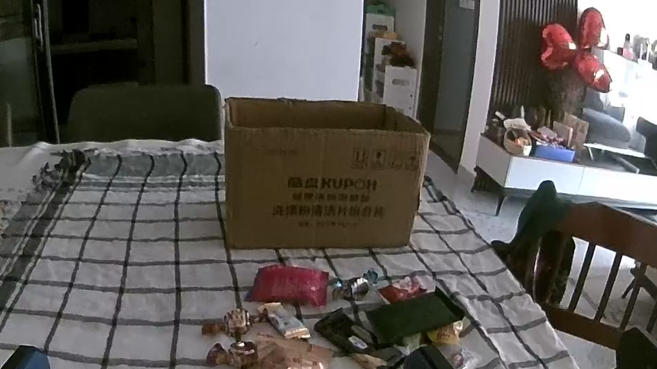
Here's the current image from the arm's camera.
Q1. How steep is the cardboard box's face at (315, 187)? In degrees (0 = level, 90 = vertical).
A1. 88°

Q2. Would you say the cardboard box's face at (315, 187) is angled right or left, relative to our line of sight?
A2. Right

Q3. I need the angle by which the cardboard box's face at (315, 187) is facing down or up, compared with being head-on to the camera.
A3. 26° down

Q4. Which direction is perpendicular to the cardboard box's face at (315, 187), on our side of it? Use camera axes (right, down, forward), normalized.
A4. (0.19, 0.43, -0.88)

